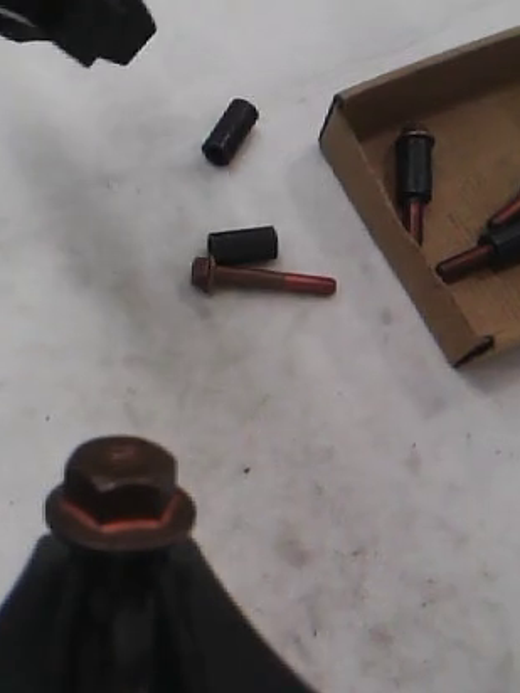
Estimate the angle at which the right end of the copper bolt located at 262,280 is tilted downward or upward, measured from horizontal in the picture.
5° downward

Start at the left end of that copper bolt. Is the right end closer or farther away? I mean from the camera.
farther away

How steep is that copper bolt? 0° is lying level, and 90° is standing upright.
3°

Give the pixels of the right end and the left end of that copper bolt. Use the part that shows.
336,286 and 191,274

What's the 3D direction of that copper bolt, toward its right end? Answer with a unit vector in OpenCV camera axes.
x=0.97, y=0.08, z=0.21

